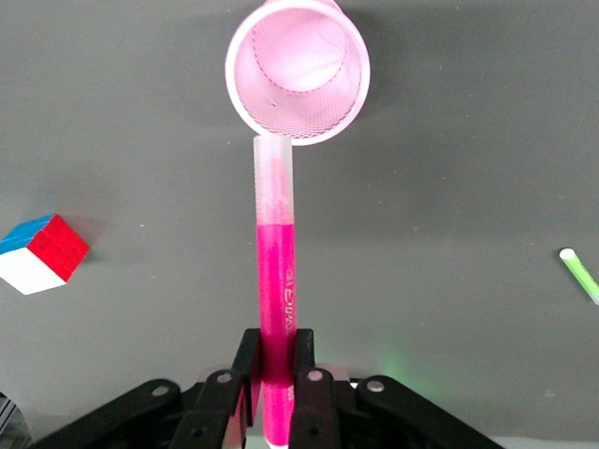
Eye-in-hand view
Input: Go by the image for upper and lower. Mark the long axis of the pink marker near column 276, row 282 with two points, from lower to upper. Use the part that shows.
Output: column 278, row 447 and column 275, row 135
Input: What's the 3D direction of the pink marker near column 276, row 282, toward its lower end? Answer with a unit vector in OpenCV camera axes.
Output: x=0.01, y=1.00, z=0.07
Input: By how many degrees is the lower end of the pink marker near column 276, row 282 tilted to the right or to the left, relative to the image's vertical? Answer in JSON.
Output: {"direction": "right", "degrees": 1}
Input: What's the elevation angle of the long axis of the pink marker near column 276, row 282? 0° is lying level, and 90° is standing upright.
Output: 35 degrees
